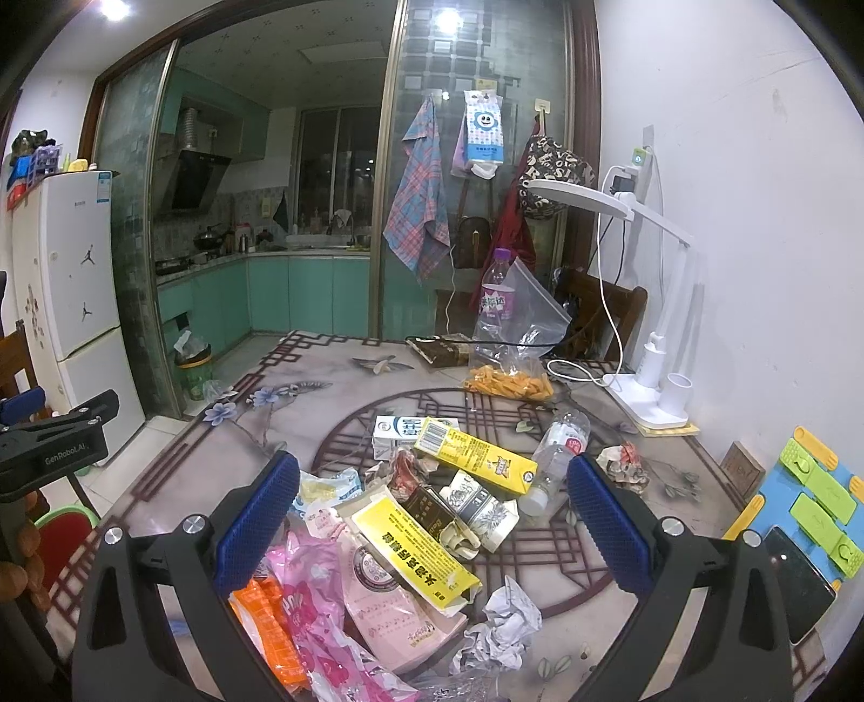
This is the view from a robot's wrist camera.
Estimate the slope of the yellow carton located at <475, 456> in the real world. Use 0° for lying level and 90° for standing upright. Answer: 13 degrees.
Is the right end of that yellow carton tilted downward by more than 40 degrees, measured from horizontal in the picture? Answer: No.
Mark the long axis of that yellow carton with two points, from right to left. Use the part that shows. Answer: <532, 482> and <418, 430>
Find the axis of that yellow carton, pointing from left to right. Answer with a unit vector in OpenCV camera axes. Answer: (0.90, 0.40, -0.20)
